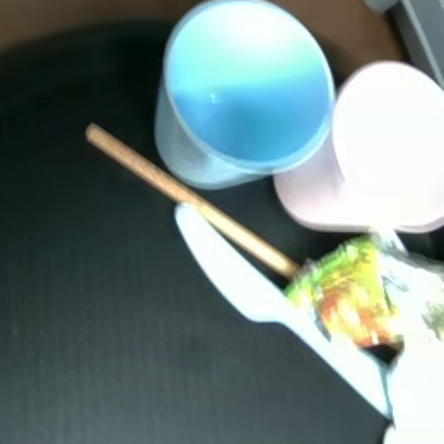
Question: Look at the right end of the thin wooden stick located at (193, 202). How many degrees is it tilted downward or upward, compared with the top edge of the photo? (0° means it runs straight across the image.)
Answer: 34 degrees down

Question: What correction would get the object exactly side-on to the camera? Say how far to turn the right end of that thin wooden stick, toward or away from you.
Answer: turn it 4 degrees toward me

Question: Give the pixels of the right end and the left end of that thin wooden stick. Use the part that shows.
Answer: (296, 273) and (86, 129)

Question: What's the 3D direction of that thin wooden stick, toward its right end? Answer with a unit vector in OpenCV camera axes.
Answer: [0.82, 0.56, 0.13]

